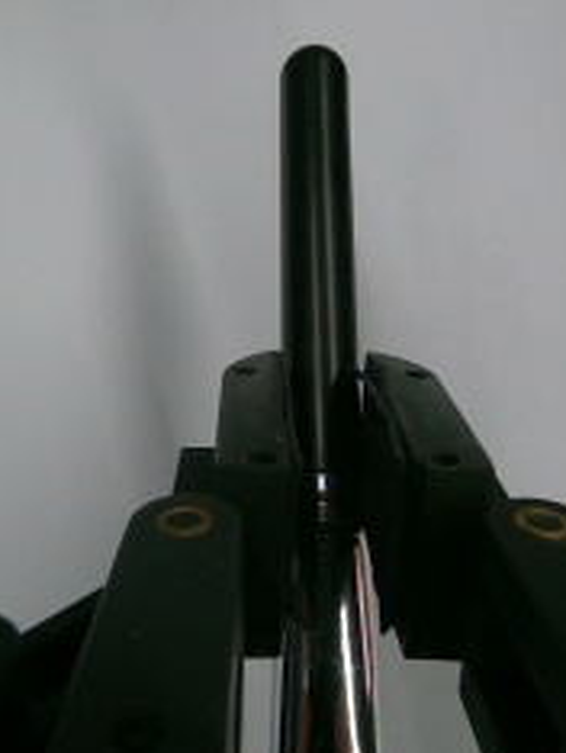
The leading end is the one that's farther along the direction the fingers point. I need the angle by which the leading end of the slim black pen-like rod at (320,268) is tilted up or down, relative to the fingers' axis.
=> 63 deg up
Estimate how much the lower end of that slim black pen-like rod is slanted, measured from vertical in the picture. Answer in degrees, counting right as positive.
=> 2
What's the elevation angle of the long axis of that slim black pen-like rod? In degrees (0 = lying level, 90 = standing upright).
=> 7 deg
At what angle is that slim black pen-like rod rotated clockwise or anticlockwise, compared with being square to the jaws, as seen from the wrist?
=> 2 deg anticlockwise
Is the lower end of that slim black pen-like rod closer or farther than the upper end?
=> Closer
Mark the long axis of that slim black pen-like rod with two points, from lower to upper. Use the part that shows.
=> (329,471) and (311,46)
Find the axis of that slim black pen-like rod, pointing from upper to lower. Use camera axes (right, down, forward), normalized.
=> [0.03, 0.99, -0.17]
